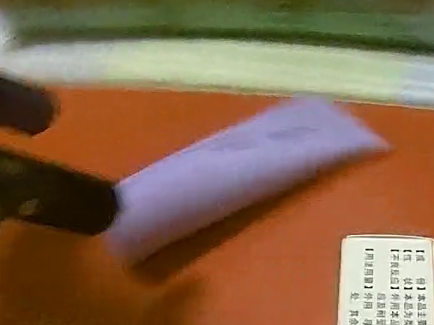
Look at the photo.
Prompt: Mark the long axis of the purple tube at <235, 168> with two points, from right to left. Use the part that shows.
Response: <370, 106> and <104, 235>

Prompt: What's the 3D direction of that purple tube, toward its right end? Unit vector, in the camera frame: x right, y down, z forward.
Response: [0.85, -0.39, 0.36]

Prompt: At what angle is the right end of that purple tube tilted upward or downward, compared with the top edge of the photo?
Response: Upward by 26 deg.

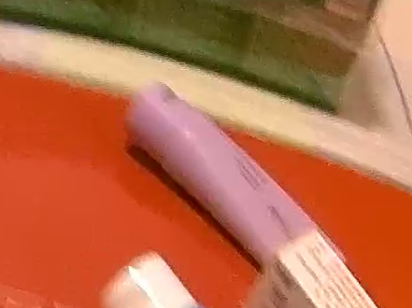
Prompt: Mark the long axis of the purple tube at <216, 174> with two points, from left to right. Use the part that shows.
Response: <130, 99> and <297, 254>

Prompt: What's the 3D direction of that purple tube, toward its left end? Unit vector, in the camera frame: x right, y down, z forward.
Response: [-0.77, -0.62, 0.13]

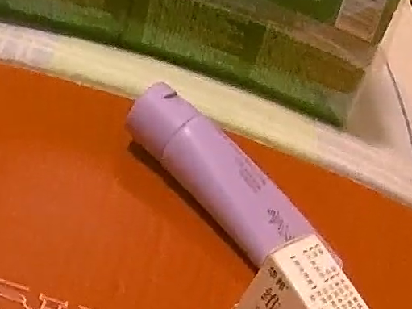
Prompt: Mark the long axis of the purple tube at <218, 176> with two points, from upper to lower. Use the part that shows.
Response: <137, 98> and <292, 260>

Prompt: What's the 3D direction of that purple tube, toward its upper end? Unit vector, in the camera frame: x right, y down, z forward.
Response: [-0.72, -0.68, 0.16]

